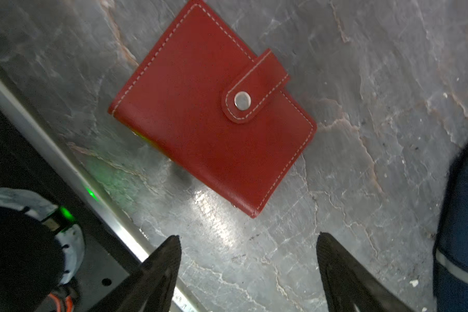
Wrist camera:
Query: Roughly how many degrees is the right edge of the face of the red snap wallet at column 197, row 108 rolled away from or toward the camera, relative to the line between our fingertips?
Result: Away by 10 degrees
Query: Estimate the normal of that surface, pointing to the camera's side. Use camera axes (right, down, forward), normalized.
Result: [0.11, 0.20, -0.97]
